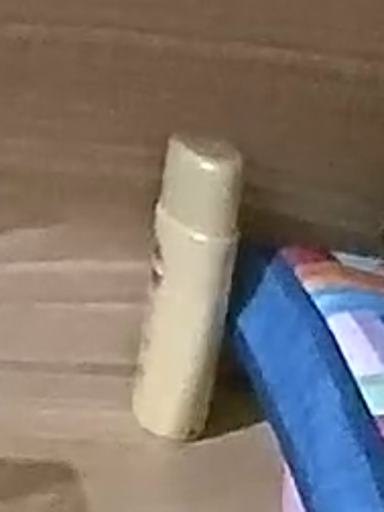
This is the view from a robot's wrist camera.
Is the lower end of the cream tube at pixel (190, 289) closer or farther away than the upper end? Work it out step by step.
Ends: lower (167, 441); upper (207, 138)
Axis, upper to lower (right, down, forward): (-0.13, 0.92, 0.37)
Result: Farther away.
